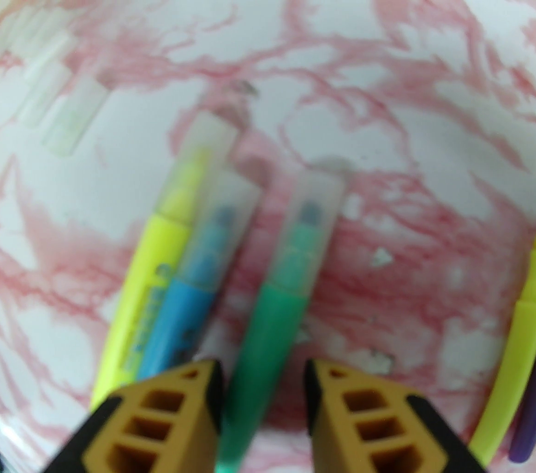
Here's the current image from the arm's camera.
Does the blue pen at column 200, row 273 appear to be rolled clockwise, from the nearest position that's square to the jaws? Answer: yes
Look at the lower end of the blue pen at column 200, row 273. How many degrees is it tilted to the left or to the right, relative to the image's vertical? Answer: left by 23 degrees
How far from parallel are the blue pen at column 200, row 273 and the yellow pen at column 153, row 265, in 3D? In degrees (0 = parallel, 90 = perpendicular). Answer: 3 degrees
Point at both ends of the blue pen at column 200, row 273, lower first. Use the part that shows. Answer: column 154, row 387 and column 251, row 157
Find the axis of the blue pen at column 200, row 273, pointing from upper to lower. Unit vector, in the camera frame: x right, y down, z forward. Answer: [-0.40, 0.92, -0.05]
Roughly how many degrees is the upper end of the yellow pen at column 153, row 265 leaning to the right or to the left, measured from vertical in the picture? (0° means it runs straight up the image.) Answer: right by 21 degrees
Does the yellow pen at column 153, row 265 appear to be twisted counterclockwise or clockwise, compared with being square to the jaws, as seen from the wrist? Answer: CW
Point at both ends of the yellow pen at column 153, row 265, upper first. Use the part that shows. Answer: column 219, row 115 and column 107, row 414
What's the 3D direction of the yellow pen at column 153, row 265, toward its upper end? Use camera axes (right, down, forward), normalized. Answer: [0.40, -0.92, 0.00]
